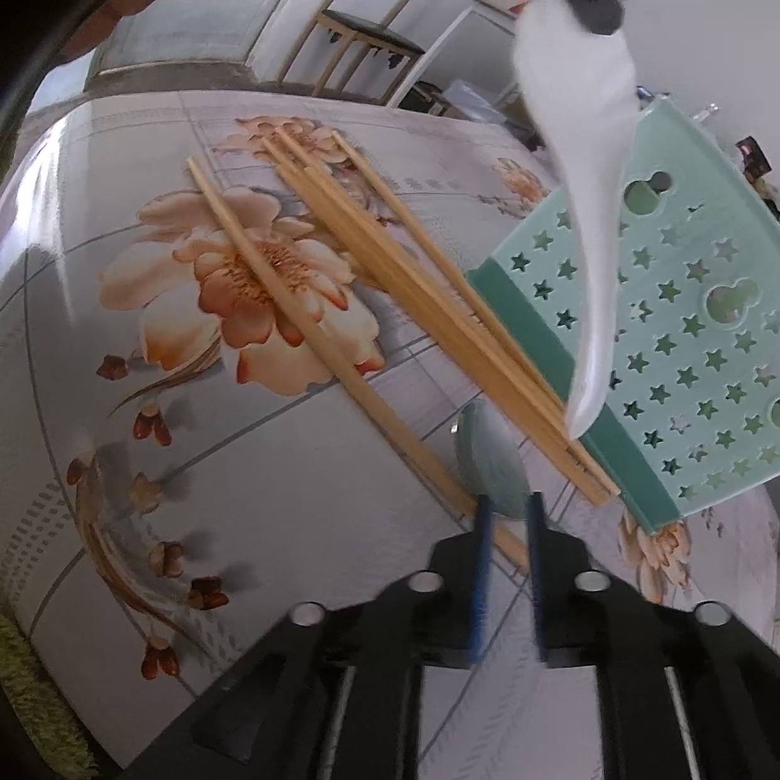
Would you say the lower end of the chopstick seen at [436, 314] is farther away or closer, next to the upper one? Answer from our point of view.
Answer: Closer.
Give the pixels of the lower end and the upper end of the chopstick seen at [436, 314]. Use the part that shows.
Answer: [608, 500] and [267, 136]
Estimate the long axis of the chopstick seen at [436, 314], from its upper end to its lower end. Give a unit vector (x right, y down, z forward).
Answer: x=0.68, y=0.72, z=-0.11
